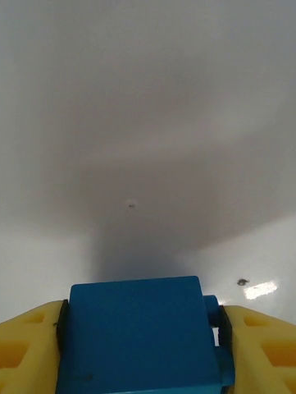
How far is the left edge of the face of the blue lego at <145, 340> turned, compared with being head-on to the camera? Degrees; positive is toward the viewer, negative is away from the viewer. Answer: -3
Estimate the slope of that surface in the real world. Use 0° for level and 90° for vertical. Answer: 63 degrees
